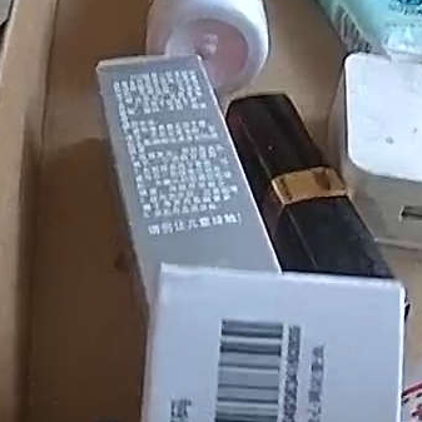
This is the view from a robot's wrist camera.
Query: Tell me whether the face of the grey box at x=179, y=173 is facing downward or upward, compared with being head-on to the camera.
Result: Up.
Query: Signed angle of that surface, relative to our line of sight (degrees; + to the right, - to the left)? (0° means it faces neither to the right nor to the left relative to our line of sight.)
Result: 3
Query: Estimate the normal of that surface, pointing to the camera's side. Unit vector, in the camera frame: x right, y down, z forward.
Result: [0.07, -0.67, -0.74]
